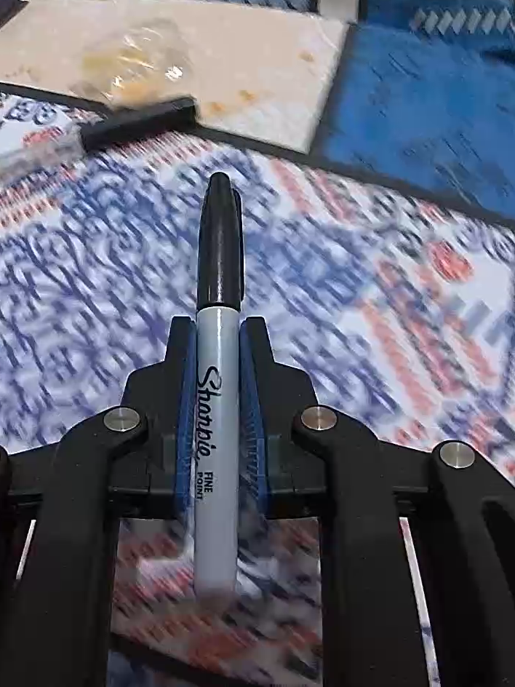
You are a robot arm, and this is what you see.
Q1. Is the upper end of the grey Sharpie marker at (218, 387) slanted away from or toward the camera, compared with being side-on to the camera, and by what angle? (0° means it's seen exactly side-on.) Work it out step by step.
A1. Ends: upper (221, 172); lower (213, 598)
Axis, lower to upper (right, down, forward): [-0.02, -0.96, 0.27]
Result: away from the camera by 13 degrees

